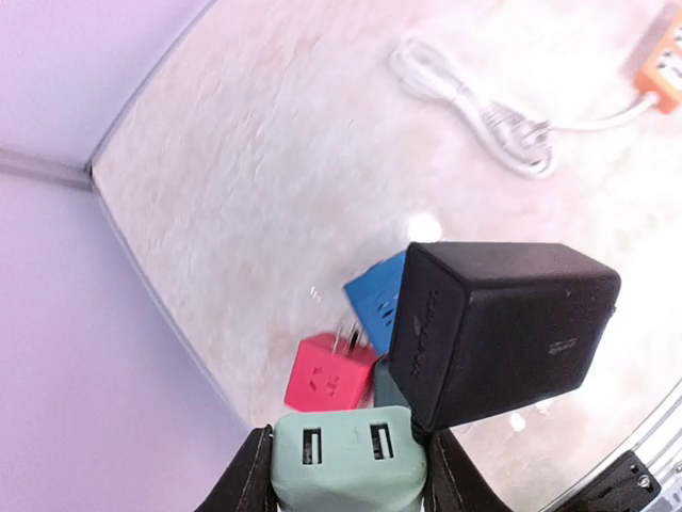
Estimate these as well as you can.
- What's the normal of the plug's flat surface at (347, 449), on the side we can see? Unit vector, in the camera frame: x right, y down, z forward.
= [0.00, -0.88, -0.48]
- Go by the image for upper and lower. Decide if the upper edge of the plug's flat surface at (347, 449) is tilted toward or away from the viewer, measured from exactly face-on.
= Away.
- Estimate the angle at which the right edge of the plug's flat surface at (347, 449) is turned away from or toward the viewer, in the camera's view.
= 1 degree away.
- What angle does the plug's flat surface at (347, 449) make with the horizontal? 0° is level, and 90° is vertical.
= 60 degrees.
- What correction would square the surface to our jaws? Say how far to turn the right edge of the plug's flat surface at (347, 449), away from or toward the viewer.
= Turn it 2 degrees toward the viewer.
